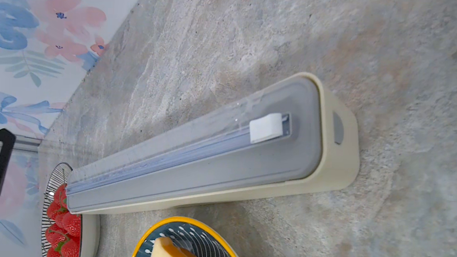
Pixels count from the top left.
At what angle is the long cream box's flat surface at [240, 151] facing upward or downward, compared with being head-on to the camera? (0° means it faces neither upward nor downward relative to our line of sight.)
8 degrees up
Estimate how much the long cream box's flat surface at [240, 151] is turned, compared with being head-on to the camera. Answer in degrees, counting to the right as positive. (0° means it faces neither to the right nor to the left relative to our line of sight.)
-42
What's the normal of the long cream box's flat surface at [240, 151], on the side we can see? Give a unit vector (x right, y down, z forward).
(-0.70, -0.16, -0.70)
